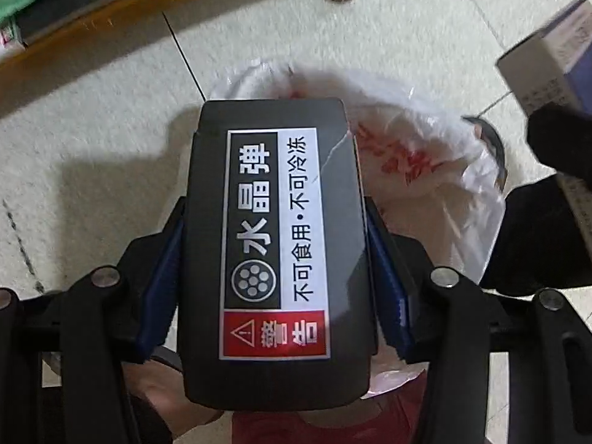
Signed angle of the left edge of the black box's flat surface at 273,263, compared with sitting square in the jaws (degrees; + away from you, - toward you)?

1

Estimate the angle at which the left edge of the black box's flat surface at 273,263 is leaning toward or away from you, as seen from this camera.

0°.

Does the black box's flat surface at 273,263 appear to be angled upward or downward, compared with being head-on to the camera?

Up.

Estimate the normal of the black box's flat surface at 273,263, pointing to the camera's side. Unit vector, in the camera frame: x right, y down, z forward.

x=0.05, y=-0.32, z=-0.94

